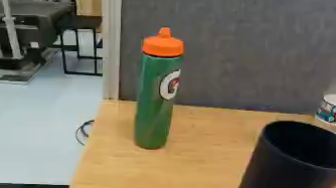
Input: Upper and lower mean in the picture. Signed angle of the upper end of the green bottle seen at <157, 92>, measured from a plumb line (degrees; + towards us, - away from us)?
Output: -2
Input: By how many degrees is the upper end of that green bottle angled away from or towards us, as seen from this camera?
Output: towards by 23 degrees
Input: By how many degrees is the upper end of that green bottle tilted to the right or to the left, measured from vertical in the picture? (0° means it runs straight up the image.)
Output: right by 8 degrees
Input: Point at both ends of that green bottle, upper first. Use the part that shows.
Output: <166, 27> and <149, 148>
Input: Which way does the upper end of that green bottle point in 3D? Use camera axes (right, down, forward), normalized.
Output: [0.13, -0.92, -0.37]
